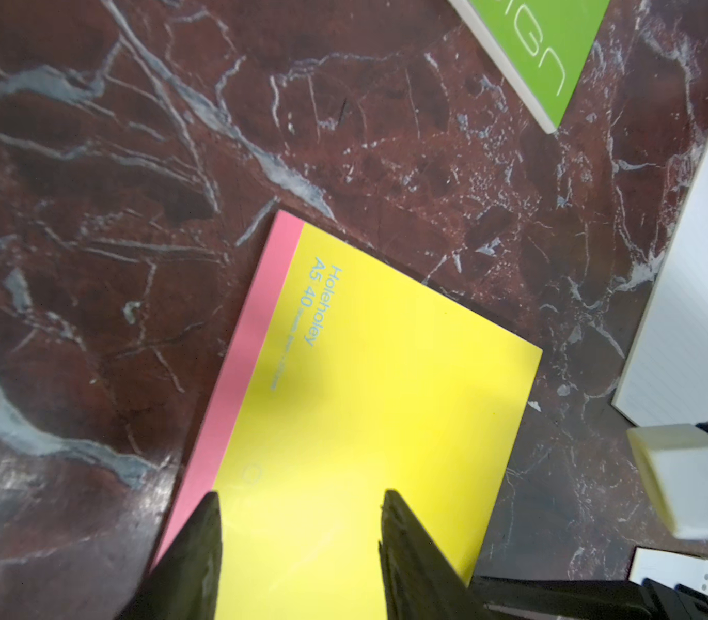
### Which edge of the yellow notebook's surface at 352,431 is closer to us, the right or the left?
the left edge

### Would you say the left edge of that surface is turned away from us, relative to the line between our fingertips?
no

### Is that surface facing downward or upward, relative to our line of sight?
downward

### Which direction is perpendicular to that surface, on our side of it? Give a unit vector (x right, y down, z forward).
[0.56, 0.10, -0.83]

